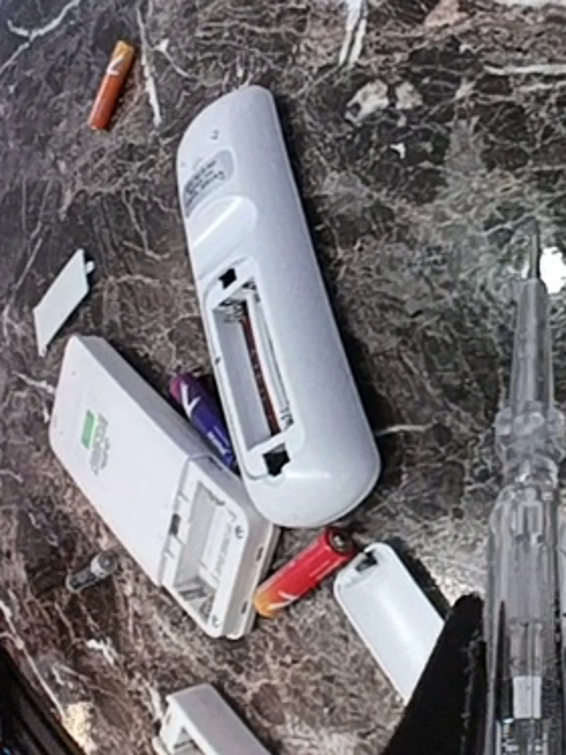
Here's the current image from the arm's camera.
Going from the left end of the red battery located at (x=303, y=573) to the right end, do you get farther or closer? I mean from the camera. Closer
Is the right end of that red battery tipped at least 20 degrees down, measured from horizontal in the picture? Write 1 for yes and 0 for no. 0
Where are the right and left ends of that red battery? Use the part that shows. (x=350, y=537) and (x=255, y=609)
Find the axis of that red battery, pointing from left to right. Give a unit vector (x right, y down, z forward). [0.58, -0.59, -0.56]
